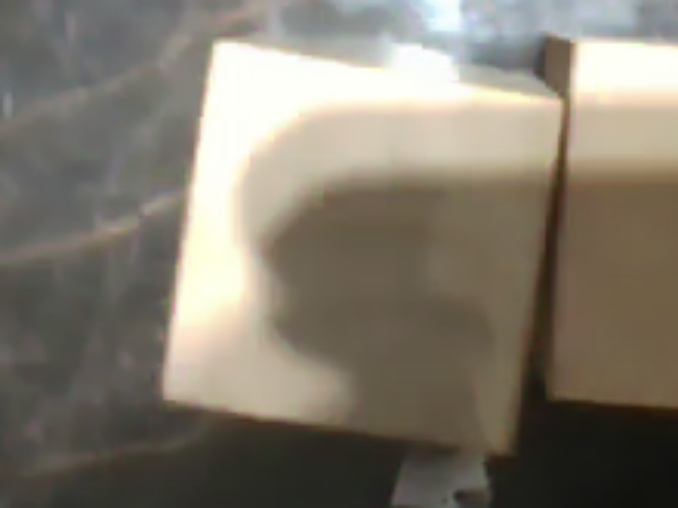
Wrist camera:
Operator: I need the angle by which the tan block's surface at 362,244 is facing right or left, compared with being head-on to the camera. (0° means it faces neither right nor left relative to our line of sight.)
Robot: left by 4°
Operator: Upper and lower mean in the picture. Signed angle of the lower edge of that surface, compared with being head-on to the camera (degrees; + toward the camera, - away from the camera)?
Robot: -10
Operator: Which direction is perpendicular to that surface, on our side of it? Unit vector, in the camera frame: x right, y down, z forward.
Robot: x=-0.09, y=0.18, z=-0.98
